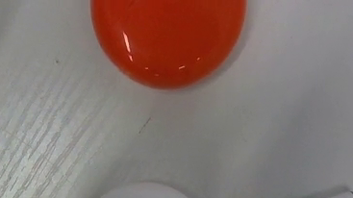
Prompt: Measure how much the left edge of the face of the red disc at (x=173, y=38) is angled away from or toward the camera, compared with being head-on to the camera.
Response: toward the camera by 8 degrees

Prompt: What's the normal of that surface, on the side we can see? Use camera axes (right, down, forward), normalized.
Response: x=0.15, y=0.05, z=-0.99

